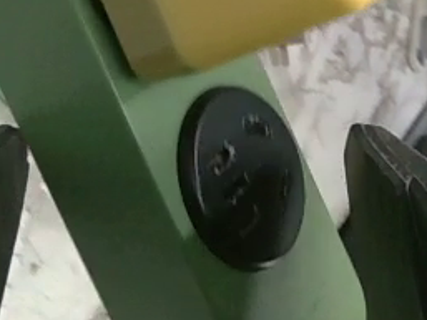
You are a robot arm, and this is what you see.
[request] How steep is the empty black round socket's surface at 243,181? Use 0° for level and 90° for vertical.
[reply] 10 degrees
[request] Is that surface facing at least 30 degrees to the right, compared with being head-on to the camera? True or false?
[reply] True
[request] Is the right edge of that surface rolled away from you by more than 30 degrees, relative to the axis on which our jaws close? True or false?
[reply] True
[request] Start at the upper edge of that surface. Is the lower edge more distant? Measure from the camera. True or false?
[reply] False
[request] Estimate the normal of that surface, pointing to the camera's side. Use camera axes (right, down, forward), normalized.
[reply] x=0.71, y=-0.17, z=-0.68
